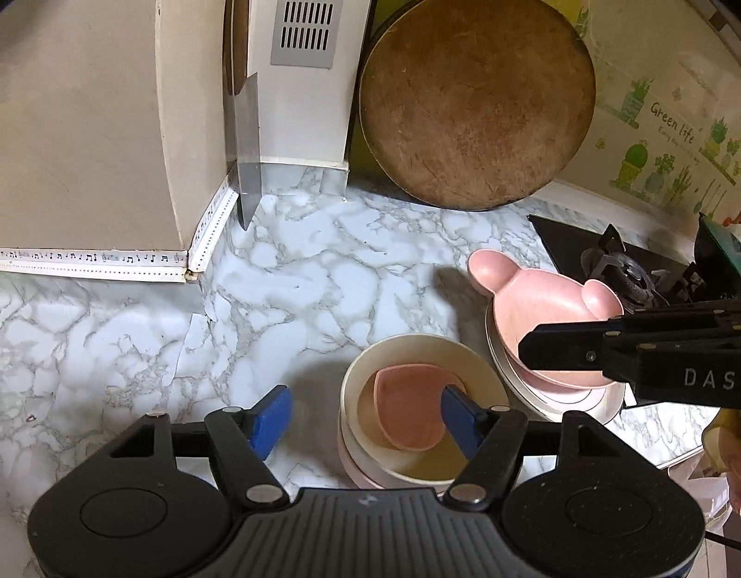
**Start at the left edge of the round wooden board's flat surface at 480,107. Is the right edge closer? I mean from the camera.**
no

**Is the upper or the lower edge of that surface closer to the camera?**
upper

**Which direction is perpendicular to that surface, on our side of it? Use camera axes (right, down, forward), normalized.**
[0.14, 0.76, -0.64]

